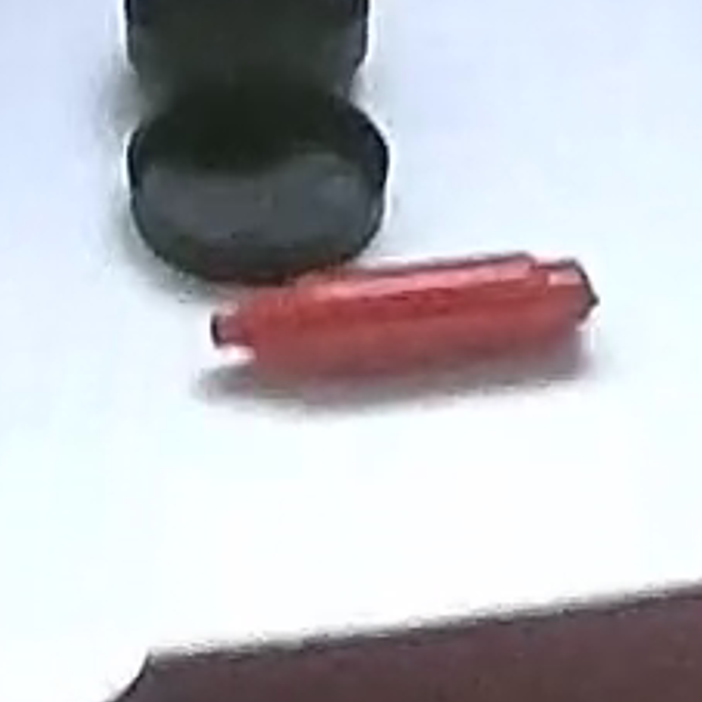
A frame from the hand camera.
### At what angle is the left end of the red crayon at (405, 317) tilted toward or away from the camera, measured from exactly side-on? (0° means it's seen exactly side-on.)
7° toward

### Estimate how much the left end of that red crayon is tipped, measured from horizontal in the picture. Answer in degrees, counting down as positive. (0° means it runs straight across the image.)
5

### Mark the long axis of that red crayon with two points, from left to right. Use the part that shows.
(214, 332) and (595, 300)

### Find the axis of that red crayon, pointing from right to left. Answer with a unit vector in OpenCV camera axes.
(-0.99, 0.09, -0.10)

